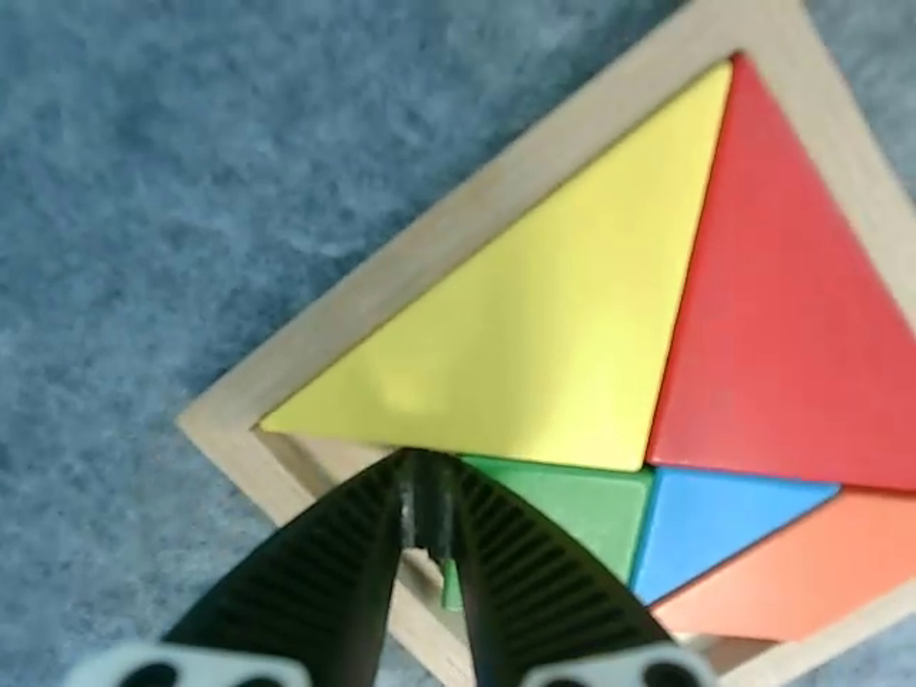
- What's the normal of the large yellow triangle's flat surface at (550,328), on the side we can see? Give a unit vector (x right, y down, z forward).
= x=-0.04, y=0.31, z=-0.95
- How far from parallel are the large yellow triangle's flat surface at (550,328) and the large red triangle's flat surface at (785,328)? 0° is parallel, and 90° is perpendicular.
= 2°
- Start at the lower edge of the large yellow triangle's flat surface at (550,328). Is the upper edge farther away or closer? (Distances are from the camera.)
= Closer
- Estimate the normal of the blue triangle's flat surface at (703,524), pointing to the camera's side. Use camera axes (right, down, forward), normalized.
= x=-0.02, y=0.33, z=-0.94
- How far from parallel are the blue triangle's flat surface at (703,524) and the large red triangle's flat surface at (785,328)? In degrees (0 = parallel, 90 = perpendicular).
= 1°
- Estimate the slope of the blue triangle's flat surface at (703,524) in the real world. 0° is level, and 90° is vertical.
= 1°
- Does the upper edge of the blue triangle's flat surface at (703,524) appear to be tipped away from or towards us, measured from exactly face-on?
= Towards us
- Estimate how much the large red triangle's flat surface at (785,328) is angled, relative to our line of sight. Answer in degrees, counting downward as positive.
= 18
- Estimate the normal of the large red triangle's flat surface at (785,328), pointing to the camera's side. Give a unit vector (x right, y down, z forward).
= x=-0.01, y=0.31, z=-0.95
